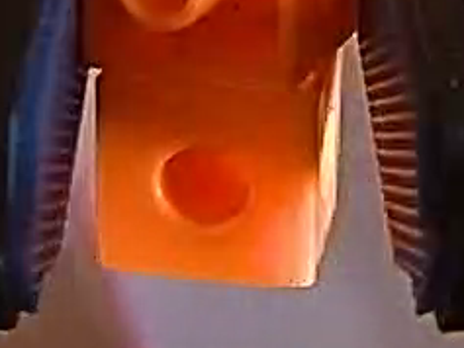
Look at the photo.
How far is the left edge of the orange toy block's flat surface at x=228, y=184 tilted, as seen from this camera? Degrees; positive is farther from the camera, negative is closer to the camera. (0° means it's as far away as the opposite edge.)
3
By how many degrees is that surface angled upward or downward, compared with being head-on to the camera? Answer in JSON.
{"direction": "down", "degrees": 31}
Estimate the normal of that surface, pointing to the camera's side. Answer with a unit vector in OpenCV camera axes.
[-0.04, 0.51, -0.86]
